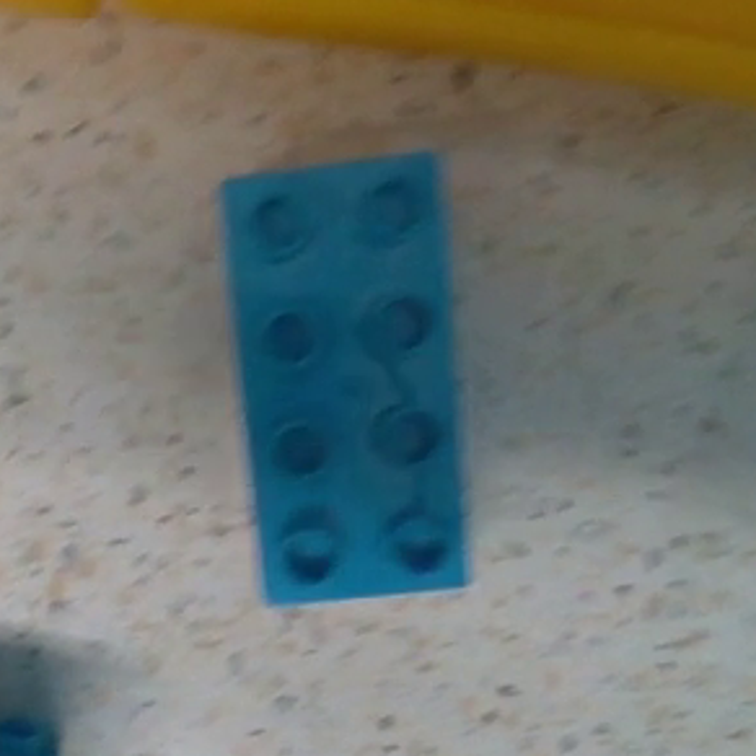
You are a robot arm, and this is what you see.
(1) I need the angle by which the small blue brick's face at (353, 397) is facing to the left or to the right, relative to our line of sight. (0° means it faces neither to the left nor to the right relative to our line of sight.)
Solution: To the right by 9 degrees
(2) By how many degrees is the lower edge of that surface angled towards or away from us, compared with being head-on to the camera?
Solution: 0 degrees
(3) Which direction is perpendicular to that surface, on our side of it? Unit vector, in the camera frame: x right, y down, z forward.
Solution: [0.17, -0.03, -0.98]
